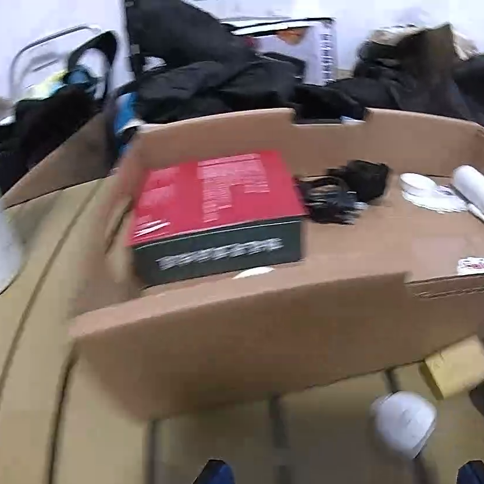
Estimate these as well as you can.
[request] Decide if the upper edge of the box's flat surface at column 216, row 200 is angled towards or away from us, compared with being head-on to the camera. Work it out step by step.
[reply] Normal (right, down, forward): (-0.08, -0.79, -0.61)
Result: Away
